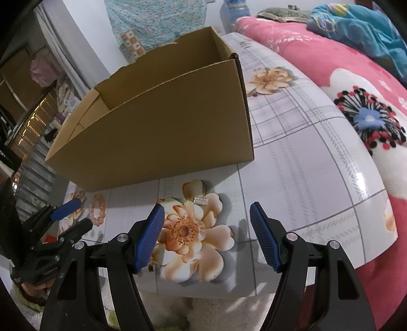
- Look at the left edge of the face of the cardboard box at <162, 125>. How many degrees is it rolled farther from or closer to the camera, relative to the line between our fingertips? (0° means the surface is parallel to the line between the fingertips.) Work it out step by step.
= Normal (right, down, forward): (0.04, 0.86, -0.51)
Line between the fingertips: (1.00, 0.00, -0.03)
Result: Closer by 3°
